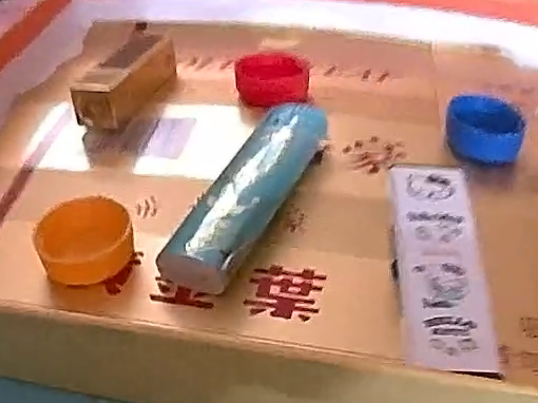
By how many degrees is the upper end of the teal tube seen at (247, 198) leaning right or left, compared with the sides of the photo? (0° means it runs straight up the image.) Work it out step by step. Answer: Ends: upper (315, 104); lower (179, 292)
Result: 36 degrees right
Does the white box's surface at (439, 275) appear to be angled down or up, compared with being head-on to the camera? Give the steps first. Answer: Normal (right, down, forward): x=-0.06, y=-0.74, z=-0.67
Result: up
